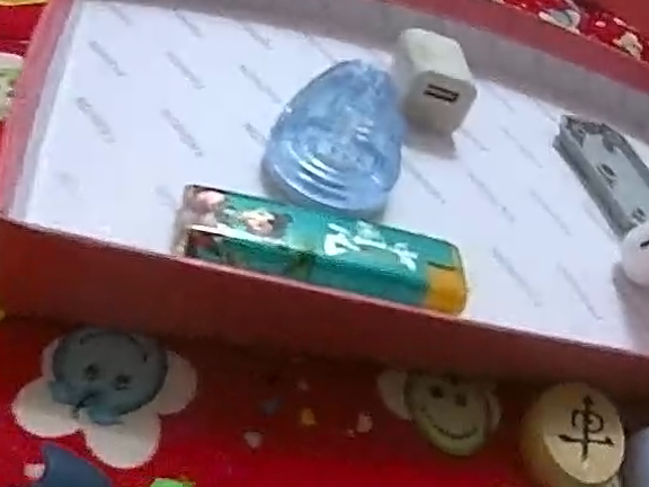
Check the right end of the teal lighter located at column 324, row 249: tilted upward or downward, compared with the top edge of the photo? down
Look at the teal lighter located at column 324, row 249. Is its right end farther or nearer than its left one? farther
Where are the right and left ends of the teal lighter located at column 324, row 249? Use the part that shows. column 469, row 284 and column 177, row 219
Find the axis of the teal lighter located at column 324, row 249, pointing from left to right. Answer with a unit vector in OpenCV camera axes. x=0.95, y=0.20, z=0.25
